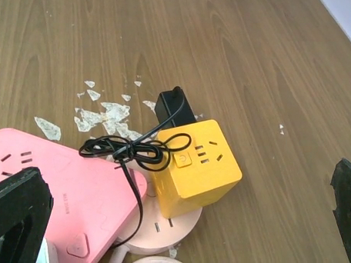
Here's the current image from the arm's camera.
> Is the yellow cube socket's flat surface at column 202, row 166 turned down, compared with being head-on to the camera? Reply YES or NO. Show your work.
Normal (right, down, forward): (0.25, -0.48, -0.84)
Result: NO
